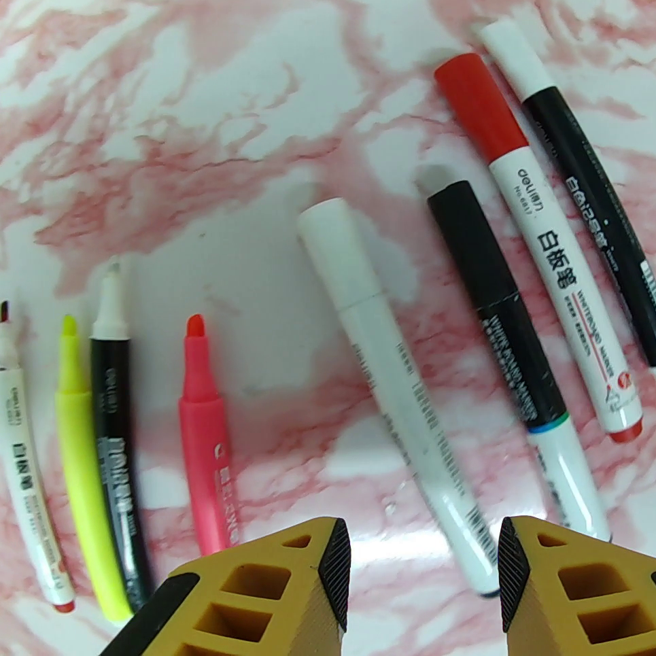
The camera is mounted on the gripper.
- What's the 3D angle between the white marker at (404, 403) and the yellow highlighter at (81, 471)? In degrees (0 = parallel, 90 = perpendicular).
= 24 deg
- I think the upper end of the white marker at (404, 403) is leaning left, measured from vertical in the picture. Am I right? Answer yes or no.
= Yes
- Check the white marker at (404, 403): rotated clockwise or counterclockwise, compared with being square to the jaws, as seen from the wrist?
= Counterclockwise
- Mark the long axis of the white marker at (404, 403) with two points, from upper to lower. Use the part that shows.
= (316, 204) and (498, 593)
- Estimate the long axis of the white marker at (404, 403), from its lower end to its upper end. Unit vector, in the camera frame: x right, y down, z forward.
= [-0.41, -0.91, 0.03]
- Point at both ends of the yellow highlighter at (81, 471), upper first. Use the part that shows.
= (71, 316) and (119, 620)
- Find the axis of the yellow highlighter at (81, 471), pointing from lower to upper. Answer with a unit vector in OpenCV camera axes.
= [0.01, -1.00, 0.03]
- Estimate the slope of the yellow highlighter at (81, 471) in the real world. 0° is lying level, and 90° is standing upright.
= 3 deg
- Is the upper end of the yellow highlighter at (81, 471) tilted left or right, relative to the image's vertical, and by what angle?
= 9 deg left
